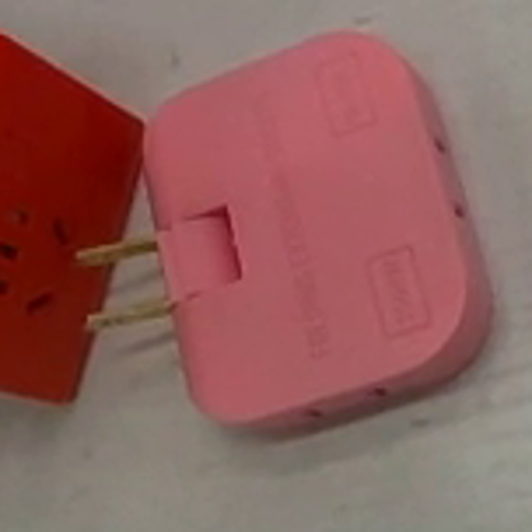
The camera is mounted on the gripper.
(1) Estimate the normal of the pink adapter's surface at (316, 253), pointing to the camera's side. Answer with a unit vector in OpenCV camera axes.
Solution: [-0.40, -0.19, -0.90]
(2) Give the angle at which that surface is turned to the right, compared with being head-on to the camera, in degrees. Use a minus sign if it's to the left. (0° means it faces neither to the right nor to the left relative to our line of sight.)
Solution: -22
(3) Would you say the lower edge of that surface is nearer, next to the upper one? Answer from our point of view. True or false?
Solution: True
